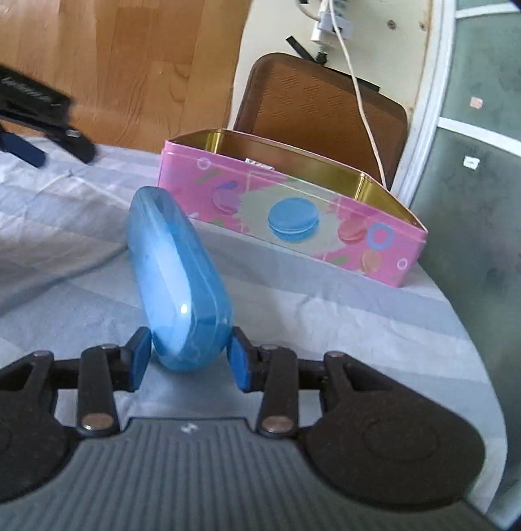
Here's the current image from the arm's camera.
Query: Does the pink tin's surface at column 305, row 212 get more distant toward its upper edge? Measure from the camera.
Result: No.
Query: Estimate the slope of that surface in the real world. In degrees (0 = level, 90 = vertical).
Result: 89 degrees.
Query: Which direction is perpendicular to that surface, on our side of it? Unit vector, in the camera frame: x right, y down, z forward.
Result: (-0.08, 0.47, -0.88)
